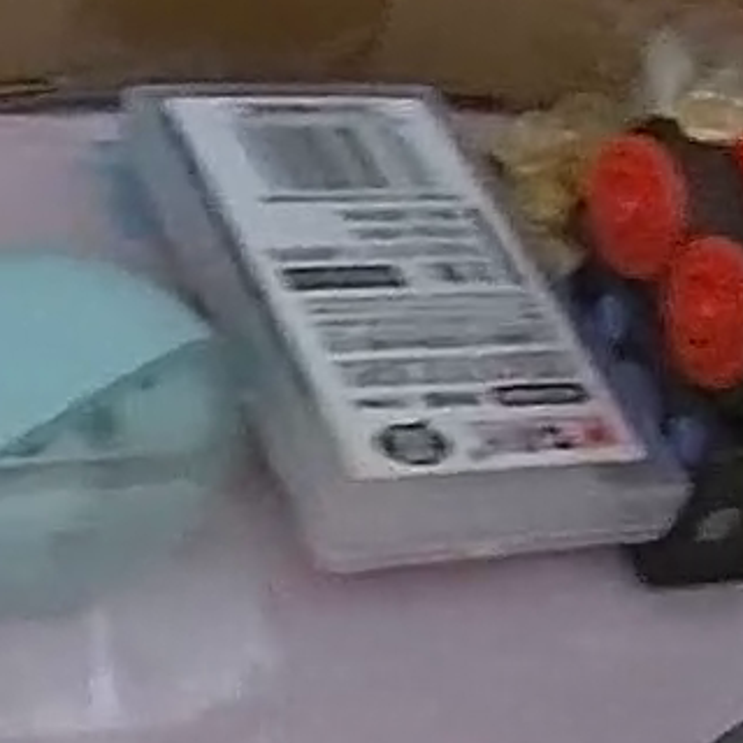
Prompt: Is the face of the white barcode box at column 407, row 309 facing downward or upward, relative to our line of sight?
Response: upward

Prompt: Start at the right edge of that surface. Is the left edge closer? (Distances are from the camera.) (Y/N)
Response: Y

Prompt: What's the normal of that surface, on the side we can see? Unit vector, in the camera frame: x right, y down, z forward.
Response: [0.28, -0.71, -0.65]

